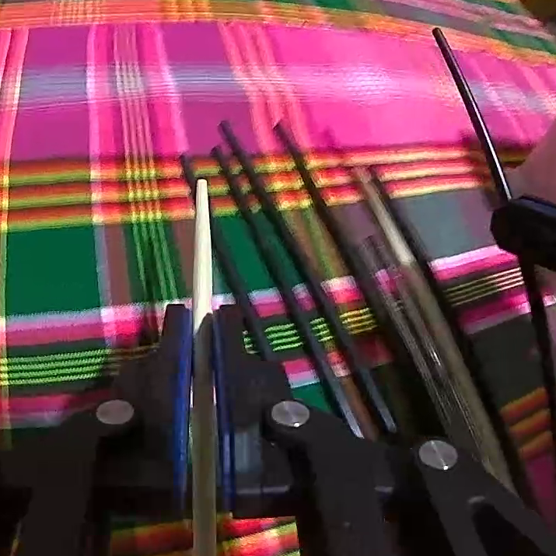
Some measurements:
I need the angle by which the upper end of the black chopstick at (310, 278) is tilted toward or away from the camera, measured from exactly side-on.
away from the camera by 18 deg
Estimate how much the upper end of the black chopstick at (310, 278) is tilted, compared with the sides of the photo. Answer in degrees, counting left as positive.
29
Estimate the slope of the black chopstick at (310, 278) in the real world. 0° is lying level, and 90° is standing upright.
1 deg
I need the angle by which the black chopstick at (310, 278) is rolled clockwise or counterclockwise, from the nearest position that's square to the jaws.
counterclockwise by 32 deg
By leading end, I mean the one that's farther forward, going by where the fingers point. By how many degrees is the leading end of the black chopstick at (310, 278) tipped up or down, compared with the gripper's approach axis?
up by 41 deg
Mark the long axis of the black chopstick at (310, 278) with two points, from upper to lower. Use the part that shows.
(221, 122) and (393, 435)
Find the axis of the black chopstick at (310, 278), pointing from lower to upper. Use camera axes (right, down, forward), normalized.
(-0.45, -0.84, 0.30)
